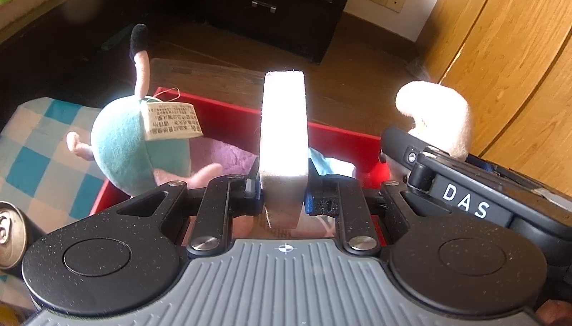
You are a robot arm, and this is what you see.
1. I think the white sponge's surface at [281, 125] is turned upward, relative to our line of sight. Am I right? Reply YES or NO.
YES
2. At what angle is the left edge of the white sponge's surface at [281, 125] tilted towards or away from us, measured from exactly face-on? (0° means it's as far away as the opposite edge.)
2° away from us
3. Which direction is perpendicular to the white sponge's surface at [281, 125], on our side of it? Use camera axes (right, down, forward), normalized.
x=-0.02, y=-0.40, z=-0.92
